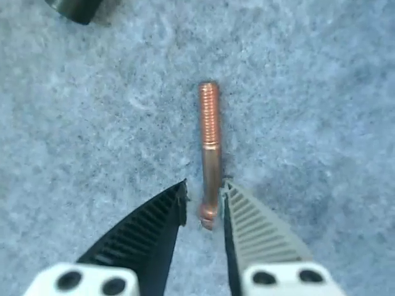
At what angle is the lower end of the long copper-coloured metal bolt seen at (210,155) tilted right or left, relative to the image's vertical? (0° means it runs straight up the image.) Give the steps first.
Ends: lower (211,229); upper (210,82)
Result: 0 deg
